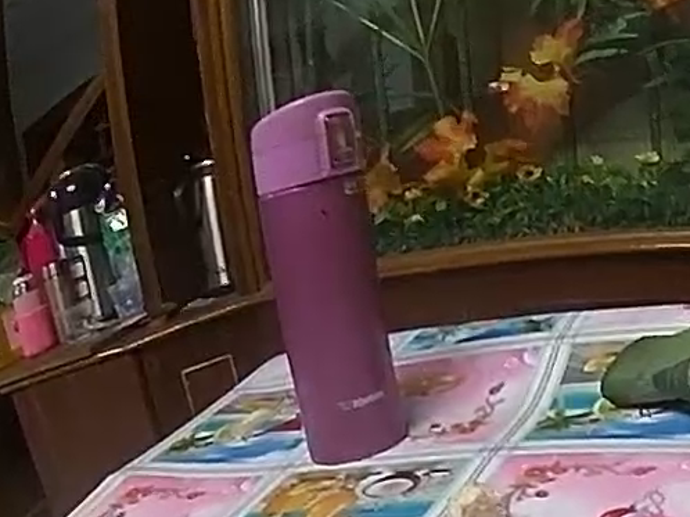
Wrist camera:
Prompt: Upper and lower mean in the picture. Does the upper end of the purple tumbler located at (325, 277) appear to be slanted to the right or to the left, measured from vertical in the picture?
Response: to the left

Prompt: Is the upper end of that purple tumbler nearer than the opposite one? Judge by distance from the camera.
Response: yes

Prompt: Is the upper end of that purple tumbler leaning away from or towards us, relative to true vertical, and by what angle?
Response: 3 degrees towards us

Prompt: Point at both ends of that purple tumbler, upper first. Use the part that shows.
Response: (302, 97) and (360, 459)

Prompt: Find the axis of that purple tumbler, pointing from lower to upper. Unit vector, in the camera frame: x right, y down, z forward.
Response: x=-0.19, y=-0.97, z=-0.15

